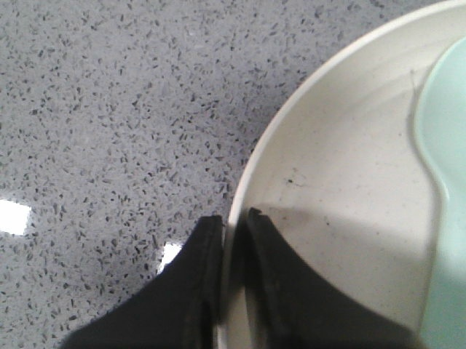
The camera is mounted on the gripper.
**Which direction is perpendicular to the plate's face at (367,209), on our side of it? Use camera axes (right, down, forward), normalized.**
(-0.09, -0.04, -0.99)

